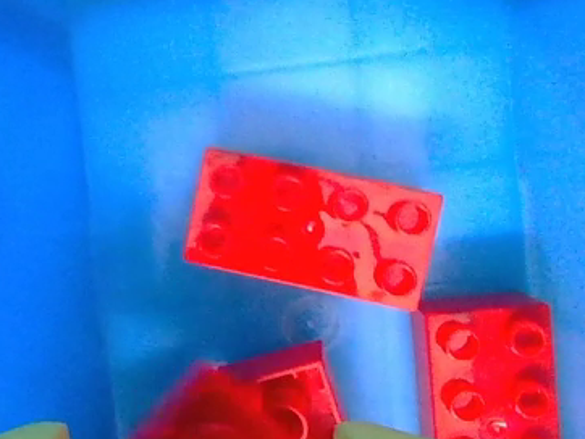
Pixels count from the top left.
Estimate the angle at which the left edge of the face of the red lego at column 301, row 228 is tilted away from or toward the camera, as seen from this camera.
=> toward by 5°
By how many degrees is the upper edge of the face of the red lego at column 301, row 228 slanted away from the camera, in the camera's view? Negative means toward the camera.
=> 0
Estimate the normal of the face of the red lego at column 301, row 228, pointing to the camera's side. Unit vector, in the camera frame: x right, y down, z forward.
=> (0.07, -0.02, -1.00)
